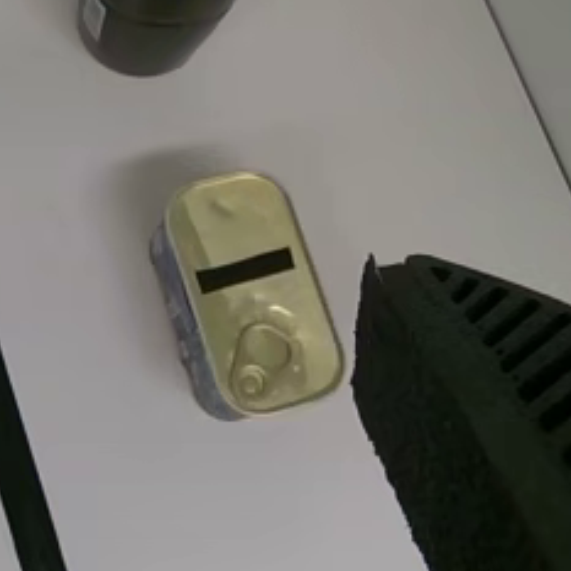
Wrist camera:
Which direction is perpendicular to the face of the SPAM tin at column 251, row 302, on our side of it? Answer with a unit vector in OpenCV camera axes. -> [0.31, -0.24, -0.92]
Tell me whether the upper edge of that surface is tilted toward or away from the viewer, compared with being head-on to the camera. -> away
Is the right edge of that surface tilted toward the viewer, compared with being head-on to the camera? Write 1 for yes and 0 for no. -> 0
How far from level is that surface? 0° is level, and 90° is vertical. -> 2 degrees
